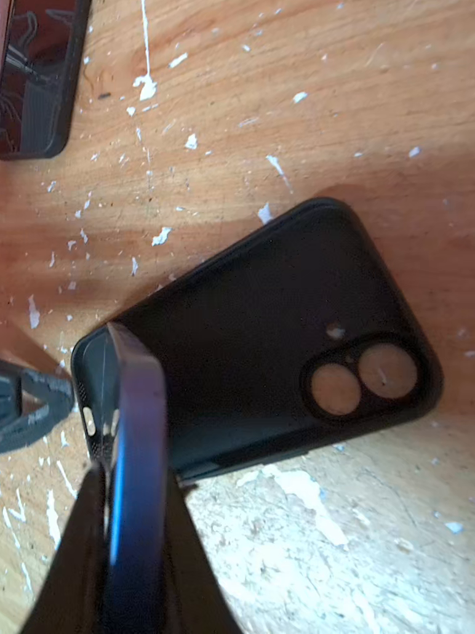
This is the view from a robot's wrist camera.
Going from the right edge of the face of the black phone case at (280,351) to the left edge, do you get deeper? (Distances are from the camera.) yes
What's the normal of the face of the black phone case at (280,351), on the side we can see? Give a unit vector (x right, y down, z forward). x=-0.40, y=-0.01, z=-0.91
